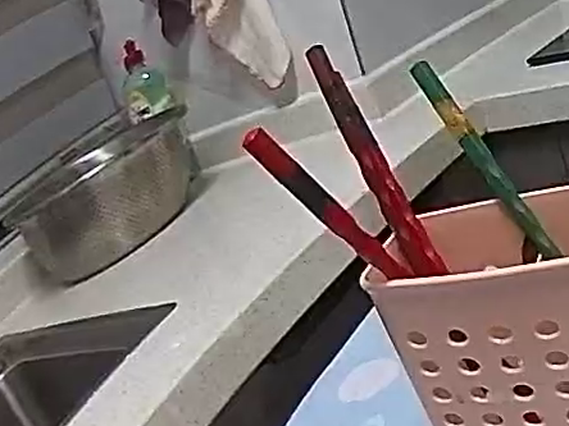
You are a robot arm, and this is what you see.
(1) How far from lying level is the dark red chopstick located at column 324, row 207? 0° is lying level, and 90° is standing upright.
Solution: 65 deg.
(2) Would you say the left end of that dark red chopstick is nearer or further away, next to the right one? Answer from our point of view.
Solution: Nearer.
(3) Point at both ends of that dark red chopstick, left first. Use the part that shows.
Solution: column 247, row 132 and column 405, row 280
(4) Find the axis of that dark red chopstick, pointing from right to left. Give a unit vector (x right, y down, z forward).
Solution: x=-0.69, y=-0.58, z=-0.43
